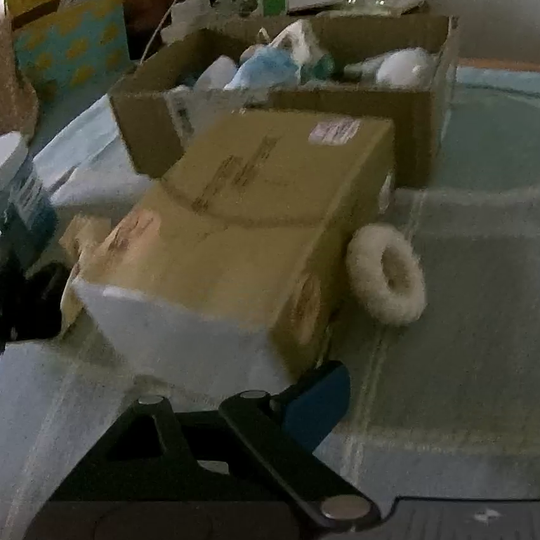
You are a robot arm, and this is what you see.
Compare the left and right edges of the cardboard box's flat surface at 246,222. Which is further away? left
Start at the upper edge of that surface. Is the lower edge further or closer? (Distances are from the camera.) closer
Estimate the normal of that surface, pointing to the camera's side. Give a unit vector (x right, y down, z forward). [-0.23, -0.69, -0.69]
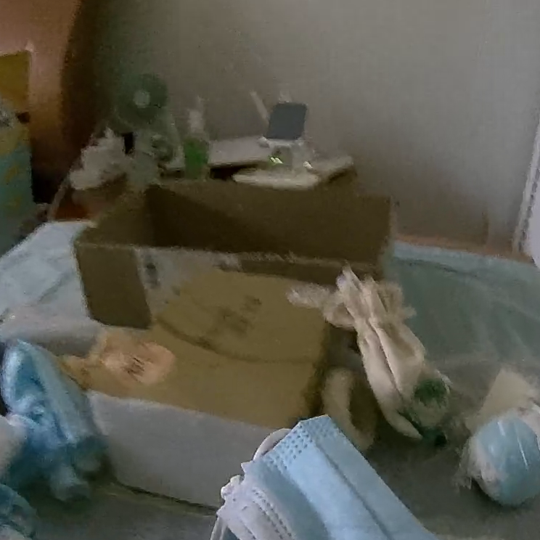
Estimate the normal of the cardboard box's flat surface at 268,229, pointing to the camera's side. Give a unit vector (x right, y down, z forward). [-0.29, 0.33, -0.90]
